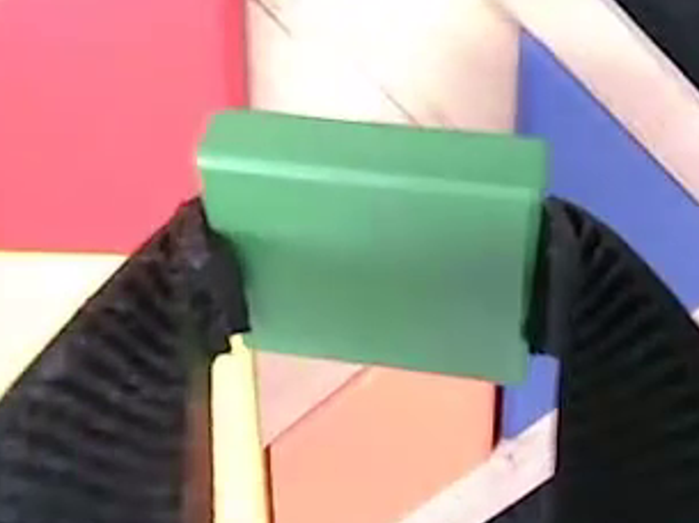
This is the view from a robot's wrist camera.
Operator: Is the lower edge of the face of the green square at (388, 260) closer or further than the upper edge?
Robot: further
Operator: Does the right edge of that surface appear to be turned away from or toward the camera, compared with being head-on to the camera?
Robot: toward the camera
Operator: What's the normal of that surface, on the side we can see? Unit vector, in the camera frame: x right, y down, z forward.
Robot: x=-0.22, y=0.67, z=-0.71
